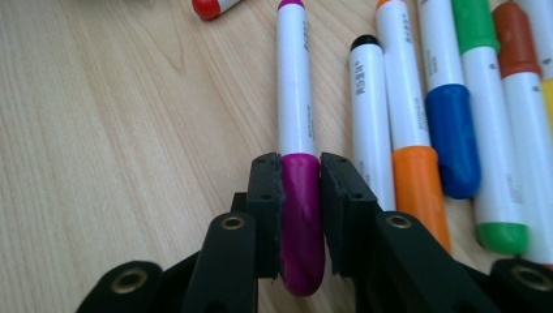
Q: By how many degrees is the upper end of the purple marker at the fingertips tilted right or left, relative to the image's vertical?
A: 4 degrees left
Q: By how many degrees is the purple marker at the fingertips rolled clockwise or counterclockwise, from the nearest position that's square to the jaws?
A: 2 degrees counterclockwise
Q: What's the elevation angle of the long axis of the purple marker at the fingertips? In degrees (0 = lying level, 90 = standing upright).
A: 3 degrees
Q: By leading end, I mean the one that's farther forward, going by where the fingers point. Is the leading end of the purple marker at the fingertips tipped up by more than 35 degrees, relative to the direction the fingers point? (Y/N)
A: Y
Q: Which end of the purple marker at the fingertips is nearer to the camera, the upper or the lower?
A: lower
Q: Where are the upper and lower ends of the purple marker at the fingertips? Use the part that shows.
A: column 287, row 0 and column 307, row 295
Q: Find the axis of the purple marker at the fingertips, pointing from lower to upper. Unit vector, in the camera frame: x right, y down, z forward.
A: (-0.03, -0.91, 0.42)
